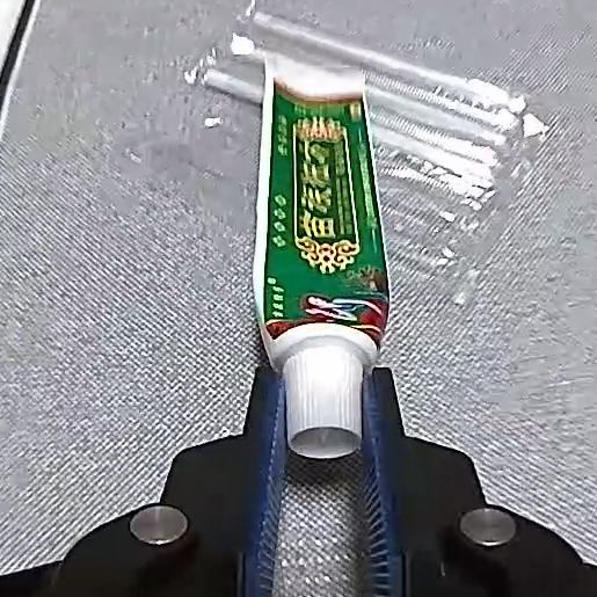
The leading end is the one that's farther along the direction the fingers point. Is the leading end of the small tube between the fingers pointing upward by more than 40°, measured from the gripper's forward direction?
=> No
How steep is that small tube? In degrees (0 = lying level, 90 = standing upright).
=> 8°
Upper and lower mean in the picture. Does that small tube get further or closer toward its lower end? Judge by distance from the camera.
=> Closer
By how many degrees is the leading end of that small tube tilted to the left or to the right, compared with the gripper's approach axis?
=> 3° left
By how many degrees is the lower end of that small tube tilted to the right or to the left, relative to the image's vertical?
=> 4° right
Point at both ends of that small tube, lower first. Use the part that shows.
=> (330, 458) and (305, 57)
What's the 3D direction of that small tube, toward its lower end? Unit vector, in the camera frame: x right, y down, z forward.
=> [0.03, 0.78, -0.63]
